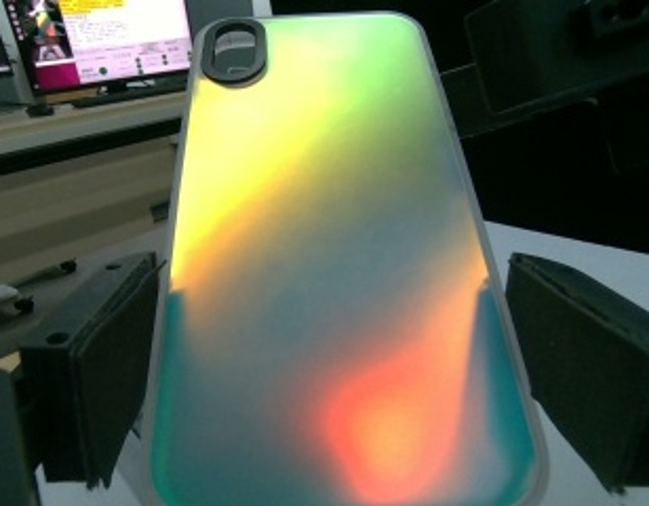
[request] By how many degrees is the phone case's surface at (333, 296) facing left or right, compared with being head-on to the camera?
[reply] Right by 4 degrees.
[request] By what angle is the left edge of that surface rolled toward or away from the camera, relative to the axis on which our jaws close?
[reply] Away from the camera by 2 degrees.
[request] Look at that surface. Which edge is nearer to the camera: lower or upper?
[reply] The lower edge.
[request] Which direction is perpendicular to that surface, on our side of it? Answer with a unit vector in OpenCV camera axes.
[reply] (0.05, -0.43, -0.90)
